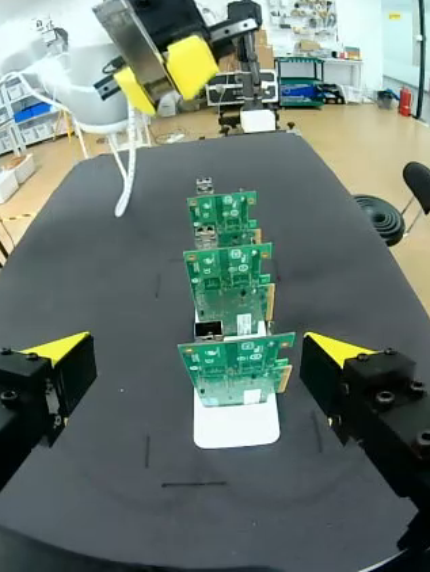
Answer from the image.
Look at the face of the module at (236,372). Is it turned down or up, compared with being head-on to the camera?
down
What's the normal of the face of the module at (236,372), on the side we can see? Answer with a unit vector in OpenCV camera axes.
[0.03, 0.74, -0.67]
